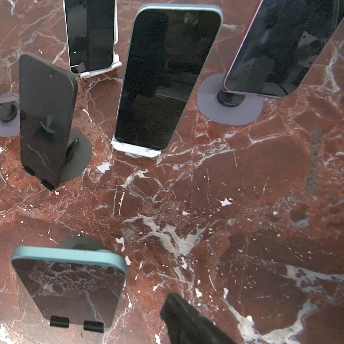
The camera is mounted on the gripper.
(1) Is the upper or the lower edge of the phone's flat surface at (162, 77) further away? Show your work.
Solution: Normal (right, down, forward): [-0.04, 0.73, -0.68]
Result: Lower.
